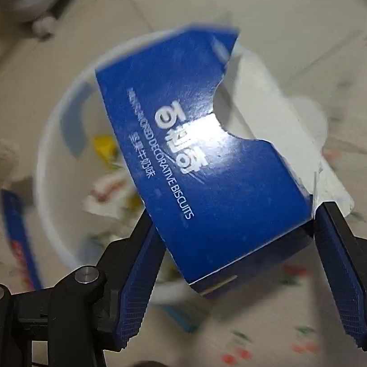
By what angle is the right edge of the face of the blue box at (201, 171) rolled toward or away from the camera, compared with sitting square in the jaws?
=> away from the camera by 3°
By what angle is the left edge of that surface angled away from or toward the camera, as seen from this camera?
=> away from the camera by 4°
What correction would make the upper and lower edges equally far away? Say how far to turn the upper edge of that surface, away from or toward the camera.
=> turn it toward the camera by 11°
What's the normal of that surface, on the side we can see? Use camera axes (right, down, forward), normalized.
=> x=-0.13, y=-0.15, z=-0.98
